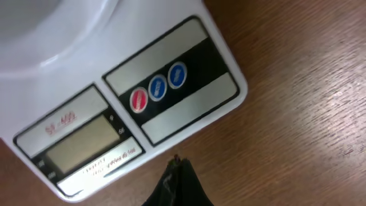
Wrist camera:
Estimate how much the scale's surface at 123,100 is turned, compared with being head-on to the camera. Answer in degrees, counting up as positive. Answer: -13
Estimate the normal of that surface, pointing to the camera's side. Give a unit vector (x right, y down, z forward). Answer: [0.02, 0.23, -0.97]
